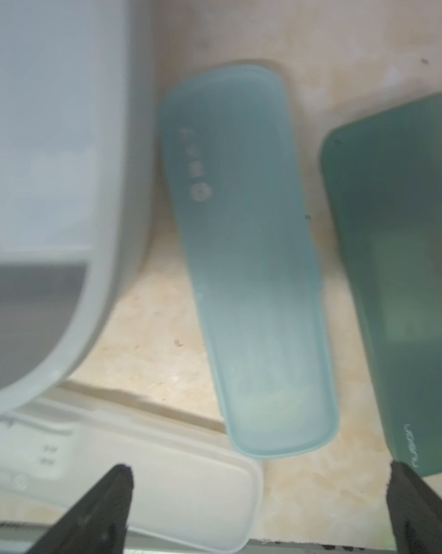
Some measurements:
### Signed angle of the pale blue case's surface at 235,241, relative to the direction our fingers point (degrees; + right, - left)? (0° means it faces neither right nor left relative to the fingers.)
-4

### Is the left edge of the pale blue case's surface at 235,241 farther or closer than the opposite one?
farther

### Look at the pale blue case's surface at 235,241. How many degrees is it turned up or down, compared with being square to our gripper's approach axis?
18 degrees up

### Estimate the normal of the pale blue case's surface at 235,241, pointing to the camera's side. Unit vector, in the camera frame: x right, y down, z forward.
[-0.21, 0.11, -0.97]

